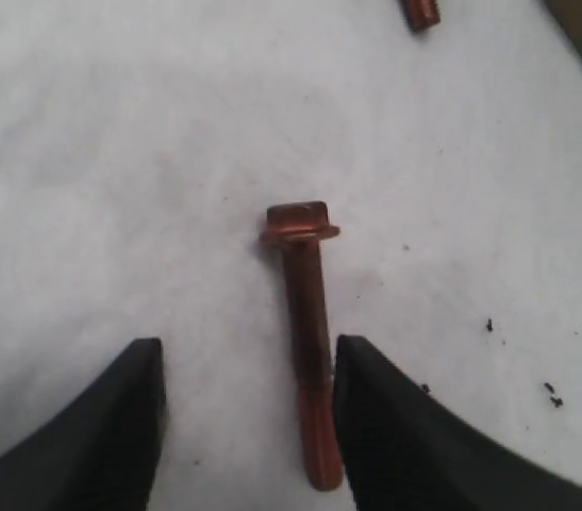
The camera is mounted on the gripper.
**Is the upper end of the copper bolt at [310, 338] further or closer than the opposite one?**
closer

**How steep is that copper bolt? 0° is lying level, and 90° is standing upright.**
5°

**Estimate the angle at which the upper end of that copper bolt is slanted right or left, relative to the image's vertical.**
5° left

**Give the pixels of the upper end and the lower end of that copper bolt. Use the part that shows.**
[297, 203] and [324, 490]

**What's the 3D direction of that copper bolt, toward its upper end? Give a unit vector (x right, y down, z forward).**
x=-0.09, y=-0.99, z=-0.11

